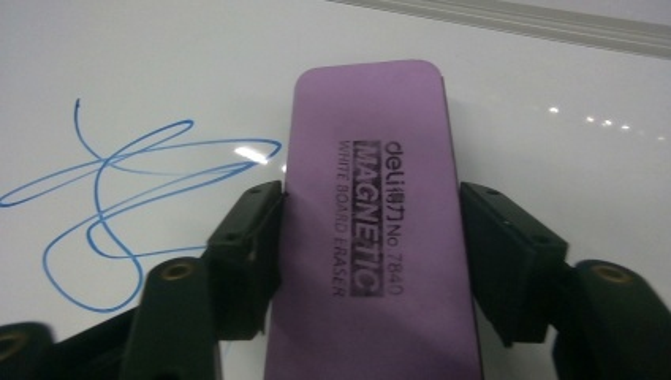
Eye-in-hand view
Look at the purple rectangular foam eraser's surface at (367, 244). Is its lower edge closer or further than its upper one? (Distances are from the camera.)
closer
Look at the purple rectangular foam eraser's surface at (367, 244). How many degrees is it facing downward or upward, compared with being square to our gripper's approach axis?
upward by 39 degrees
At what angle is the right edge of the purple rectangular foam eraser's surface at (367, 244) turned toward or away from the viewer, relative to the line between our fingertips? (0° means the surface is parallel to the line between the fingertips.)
toward the viewer by 7 degrees
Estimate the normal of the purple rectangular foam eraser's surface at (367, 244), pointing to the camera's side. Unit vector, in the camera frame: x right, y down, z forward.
[-0.12, -0.35, -0.93]
